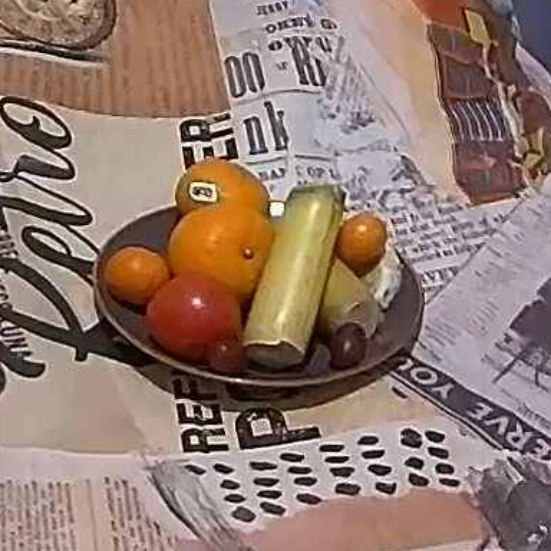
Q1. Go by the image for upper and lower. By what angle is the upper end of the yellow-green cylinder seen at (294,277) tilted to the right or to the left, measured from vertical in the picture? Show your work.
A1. Ends: upper (320,181); lower (266,372)
Result: 16 degrees right

